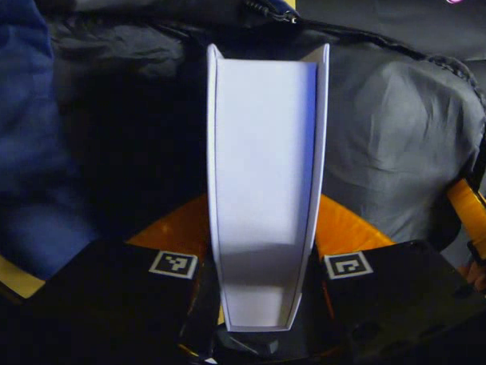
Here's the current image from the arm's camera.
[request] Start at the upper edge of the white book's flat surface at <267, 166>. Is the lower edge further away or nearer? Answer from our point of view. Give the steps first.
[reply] Normal (right, down, forward): [-0.03, 0.39, -0.92]
Result: Further away.
